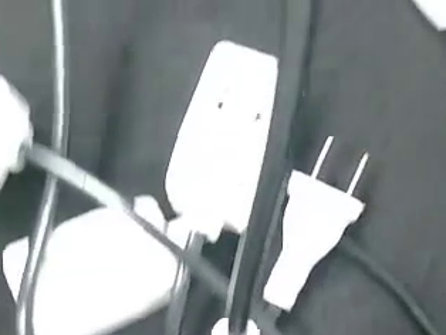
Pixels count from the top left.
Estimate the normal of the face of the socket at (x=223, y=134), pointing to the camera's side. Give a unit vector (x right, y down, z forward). (-0.10, -0.34, -0.93)
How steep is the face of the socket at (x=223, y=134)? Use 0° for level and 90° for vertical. 6 degrees.
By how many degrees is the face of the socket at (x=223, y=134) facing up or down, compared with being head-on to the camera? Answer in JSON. {"direction": "up", "degrees": 23}
